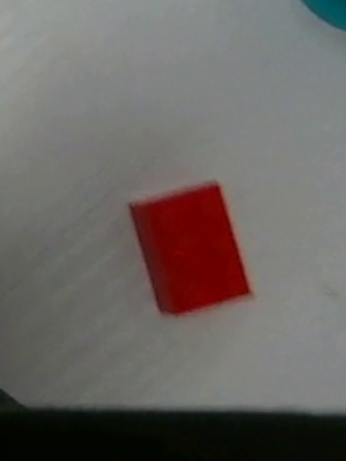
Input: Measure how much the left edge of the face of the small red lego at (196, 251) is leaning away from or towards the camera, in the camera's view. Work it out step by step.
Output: Normal (right, down, forward): (0.34, 0.03, -0.94)
Result: Towards the camera by 22°.
